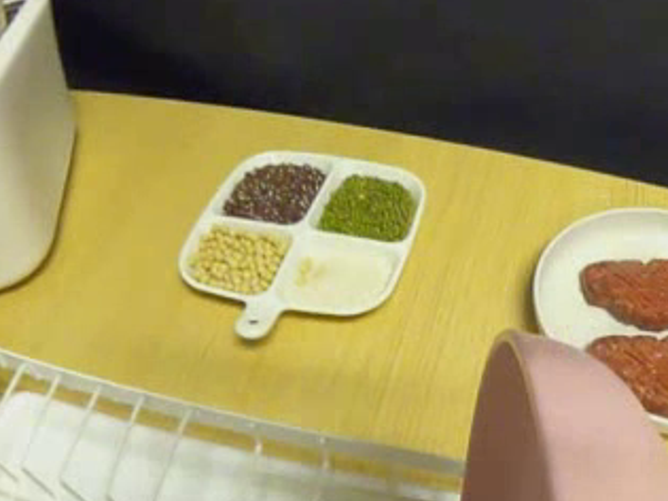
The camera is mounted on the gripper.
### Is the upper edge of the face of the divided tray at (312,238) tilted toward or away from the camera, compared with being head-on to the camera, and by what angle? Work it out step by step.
Normal (right, down, forward): x=-0.04, y=-0.69, z=-0.72
Result: 45° away.

